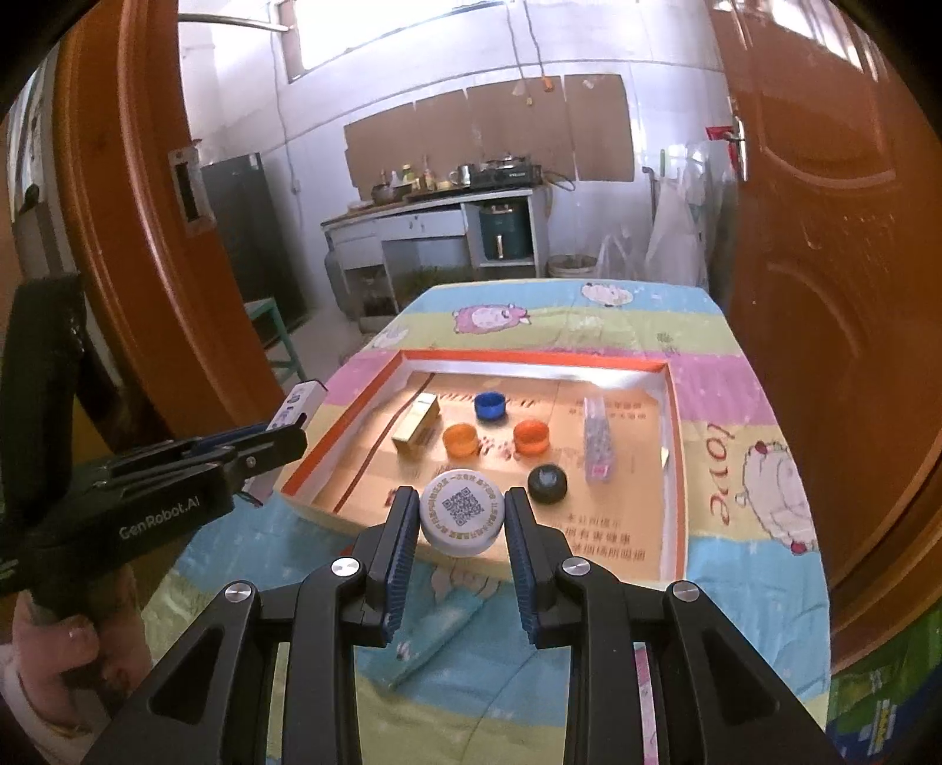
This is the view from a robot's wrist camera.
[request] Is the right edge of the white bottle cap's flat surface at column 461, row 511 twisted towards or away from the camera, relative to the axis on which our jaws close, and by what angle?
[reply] towards the camera by 4°
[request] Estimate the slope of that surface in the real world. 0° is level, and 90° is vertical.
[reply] 20°
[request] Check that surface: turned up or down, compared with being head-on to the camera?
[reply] up
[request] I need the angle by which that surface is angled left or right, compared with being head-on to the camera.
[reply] left by 4°
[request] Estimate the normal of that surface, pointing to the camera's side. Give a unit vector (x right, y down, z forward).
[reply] [-0.05, -0.60, -0.80]
